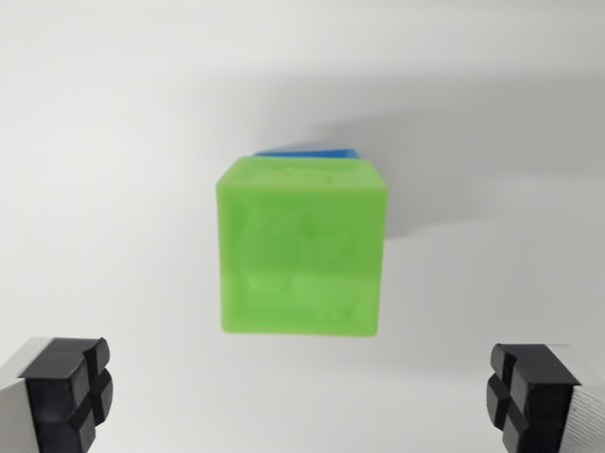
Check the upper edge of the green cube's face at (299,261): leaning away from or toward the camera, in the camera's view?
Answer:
Toward.
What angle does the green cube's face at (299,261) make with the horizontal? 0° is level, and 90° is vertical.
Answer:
3°.
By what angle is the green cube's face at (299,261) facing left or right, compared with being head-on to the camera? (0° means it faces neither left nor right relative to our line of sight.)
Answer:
Right by 2°.
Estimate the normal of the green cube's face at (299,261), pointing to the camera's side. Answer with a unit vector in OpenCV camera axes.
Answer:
(0.04, 0.27, -0.96)
